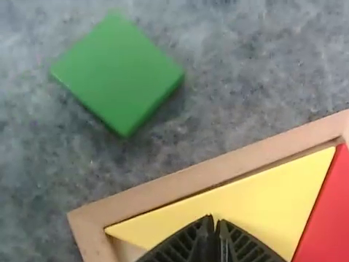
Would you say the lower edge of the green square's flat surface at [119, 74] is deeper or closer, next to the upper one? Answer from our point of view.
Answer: Closer.
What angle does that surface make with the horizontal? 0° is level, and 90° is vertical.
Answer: 1 degree.
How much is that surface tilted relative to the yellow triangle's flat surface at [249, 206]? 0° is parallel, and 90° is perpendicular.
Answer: 1 degree.
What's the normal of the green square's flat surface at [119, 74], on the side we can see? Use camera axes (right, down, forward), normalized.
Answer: (0.02, -0.23, -0.97)
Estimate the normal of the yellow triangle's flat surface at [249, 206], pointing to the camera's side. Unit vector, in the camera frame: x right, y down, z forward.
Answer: (0.04, -0.23, -0.97)
